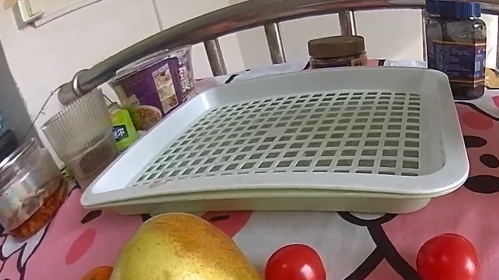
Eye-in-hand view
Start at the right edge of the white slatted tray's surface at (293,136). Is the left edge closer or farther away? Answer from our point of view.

Farther away

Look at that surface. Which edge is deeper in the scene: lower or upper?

Upper

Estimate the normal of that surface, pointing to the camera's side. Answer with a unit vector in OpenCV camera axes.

[-0.28, -0.88, -0.39]

